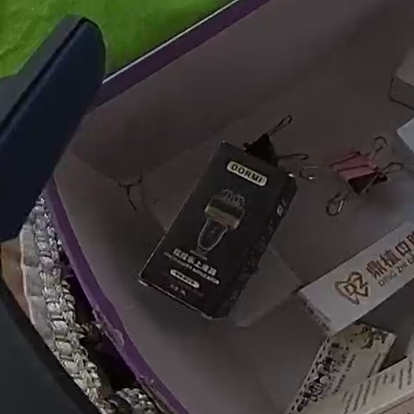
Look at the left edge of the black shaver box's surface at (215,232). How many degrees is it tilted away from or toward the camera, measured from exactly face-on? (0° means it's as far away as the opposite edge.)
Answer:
away by 11 degrees
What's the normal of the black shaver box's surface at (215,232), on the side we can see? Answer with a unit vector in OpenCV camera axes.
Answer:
(-0.20, -0.18, -0.96)
